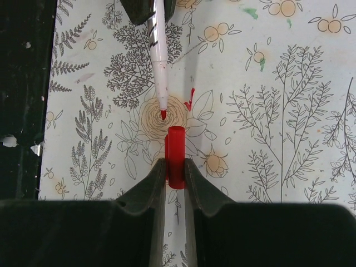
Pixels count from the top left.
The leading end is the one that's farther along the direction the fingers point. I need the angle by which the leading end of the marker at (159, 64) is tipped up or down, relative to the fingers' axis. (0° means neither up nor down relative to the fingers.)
Up by 62 degrees
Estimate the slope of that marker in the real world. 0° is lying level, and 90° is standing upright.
23 degrees
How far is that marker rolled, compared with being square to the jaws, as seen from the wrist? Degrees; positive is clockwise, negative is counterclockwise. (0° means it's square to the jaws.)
-4
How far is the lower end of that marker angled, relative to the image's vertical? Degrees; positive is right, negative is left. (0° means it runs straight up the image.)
5
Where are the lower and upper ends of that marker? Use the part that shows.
(164, 119) and (154, 0)
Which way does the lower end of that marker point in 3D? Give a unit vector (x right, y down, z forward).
[0.06, 0.93, 0.37]
